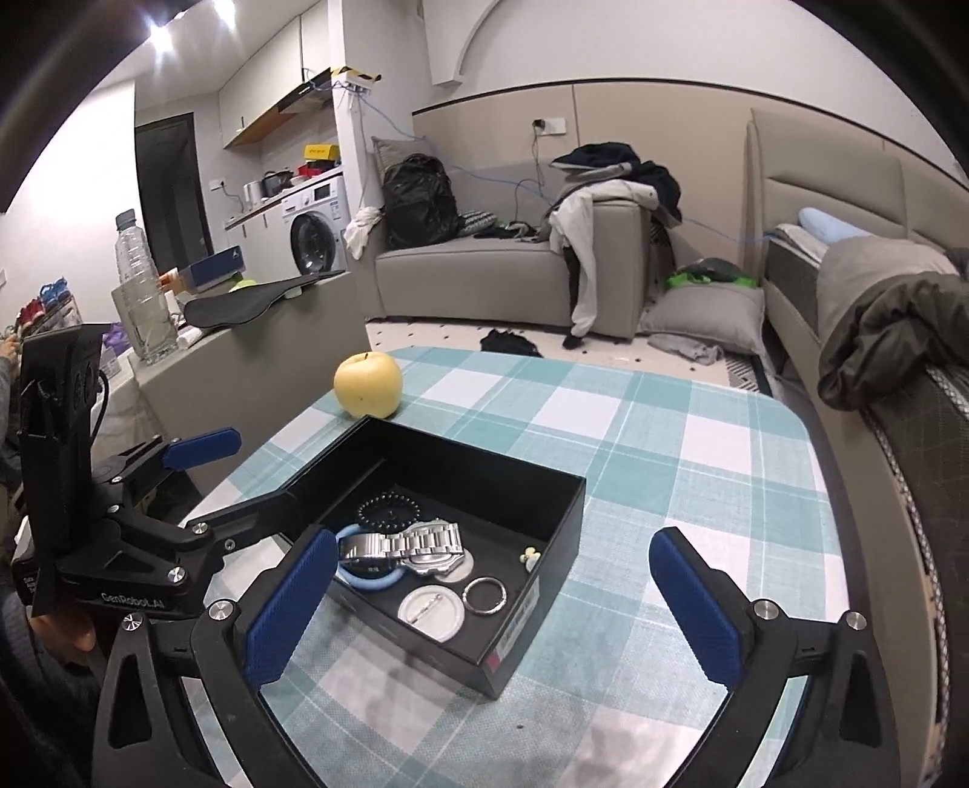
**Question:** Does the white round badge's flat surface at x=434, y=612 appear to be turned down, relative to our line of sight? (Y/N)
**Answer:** N

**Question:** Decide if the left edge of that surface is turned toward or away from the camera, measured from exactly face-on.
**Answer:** Away from the camera.

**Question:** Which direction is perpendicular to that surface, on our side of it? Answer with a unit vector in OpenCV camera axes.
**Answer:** [-0.14, -0.85, -0.51]

